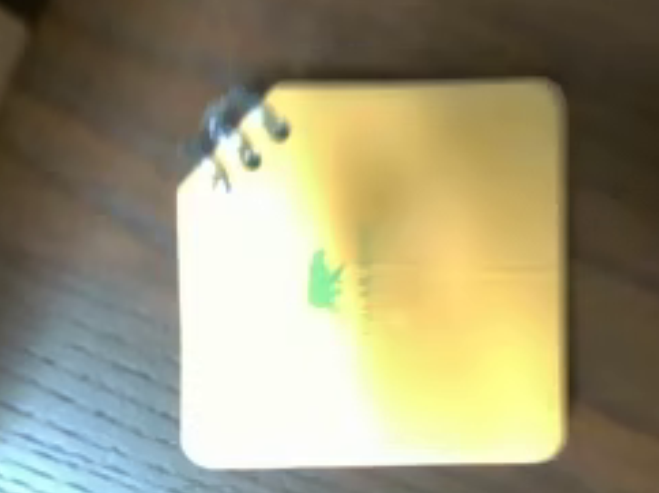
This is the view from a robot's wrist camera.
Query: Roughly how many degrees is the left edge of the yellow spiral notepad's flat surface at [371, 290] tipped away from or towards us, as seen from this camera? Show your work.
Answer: Normal (right, down, forward): [-0.05, 0.04, -1.00]
Result: 0°
